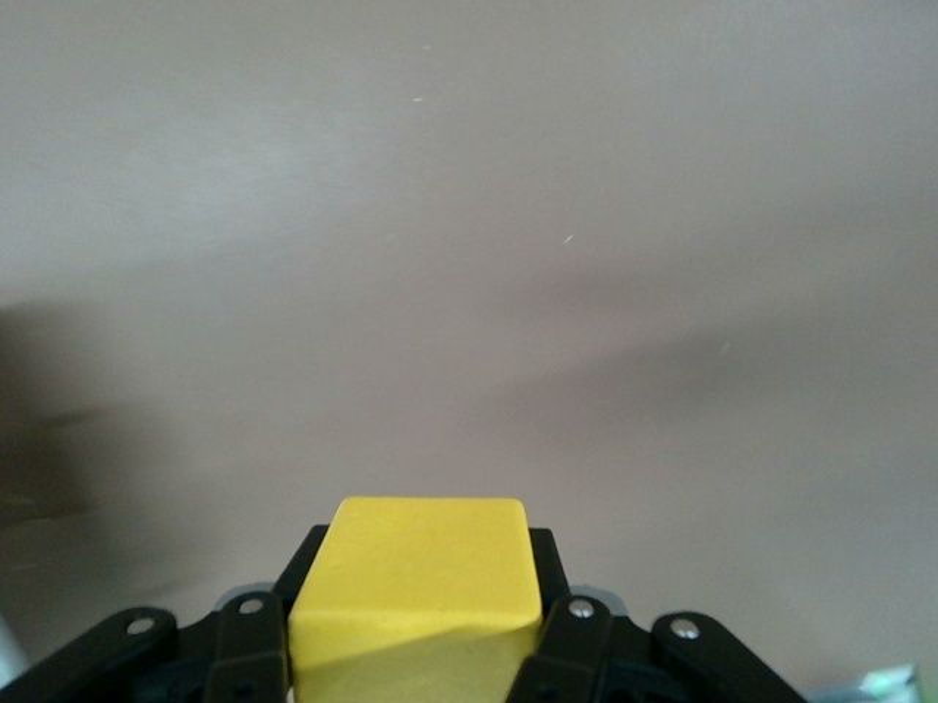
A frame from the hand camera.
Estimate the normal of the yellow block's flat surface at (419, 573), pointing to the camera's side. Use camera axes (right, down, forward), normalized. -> [0.00, -0.97, -0.26]
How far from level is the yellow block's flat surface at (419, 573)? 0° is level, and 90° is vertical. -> 90°
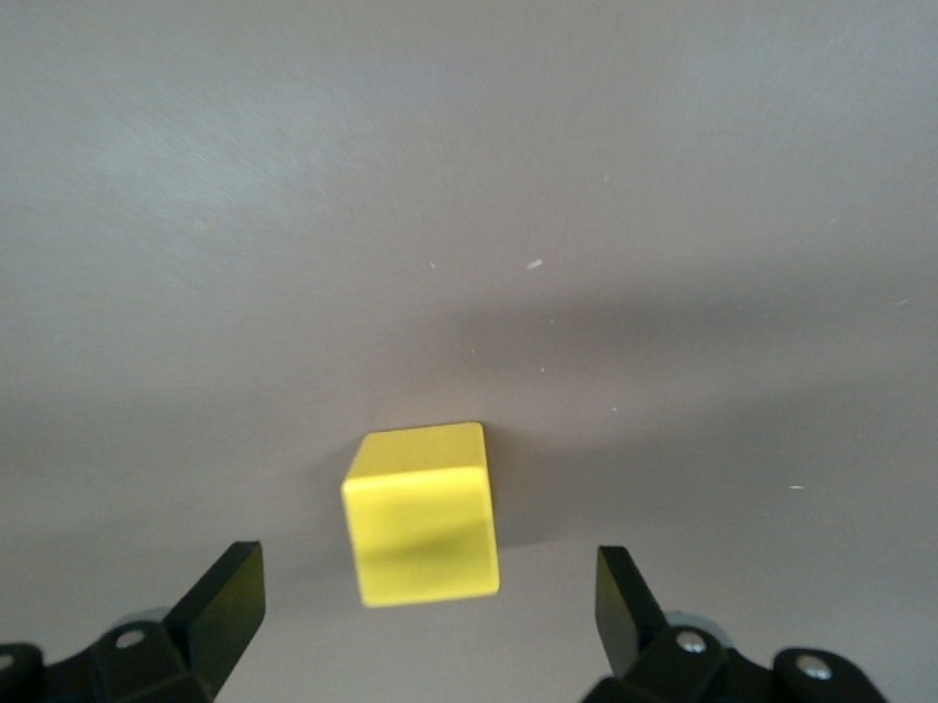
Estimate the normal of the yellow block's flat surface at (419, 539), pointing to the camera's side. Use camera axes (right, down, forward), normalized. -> [0.01, 0.13, -0.99]
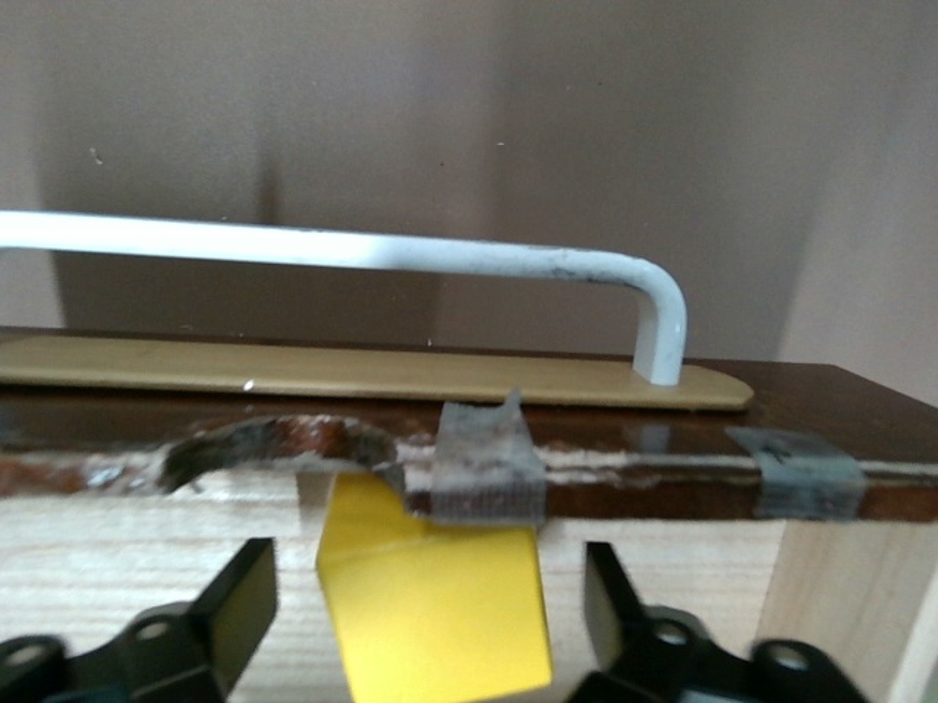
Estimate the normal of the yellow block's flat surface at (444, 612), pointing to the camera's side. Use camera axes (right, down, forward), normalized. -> [0.12, 0.22, -0.97]
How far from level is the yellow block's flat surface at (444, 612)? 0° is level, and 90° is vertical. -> 7°
